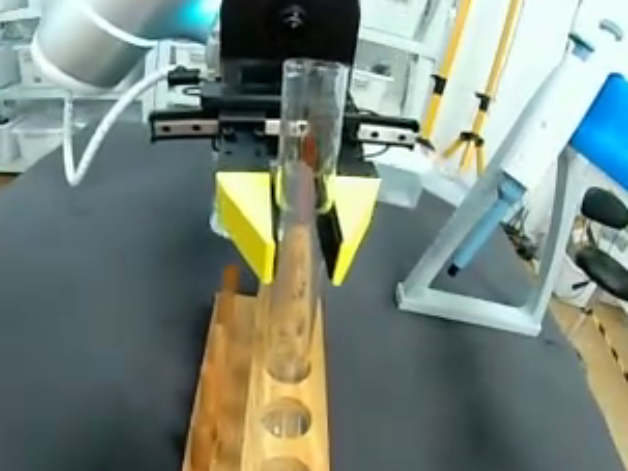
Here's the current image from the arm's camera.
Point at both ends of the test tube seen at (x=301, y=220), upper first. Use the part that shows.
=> (x=312, y=59) and (x=287, y=382)
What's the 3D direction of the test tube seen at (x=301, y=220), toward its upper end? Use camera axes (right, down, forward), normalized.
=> x=0.09, y=-0.90, z=-0.43
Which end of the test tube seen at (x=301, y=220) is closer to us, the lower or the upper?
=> Upper.
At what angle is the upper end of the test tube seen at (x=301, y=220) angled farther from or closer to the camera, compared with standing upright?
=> Farther by 4 degrees.
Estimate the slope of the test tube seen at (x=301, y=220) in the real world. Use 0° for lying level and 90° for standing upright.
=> 82 degrees.
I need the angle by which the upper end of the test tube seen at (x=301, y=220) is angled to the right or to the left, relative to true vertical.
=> Left by 7 degrees.
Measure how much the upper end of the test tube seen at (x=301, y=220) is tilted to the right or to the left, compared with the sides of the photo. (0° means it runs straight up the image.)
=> Right by 4 degrees.
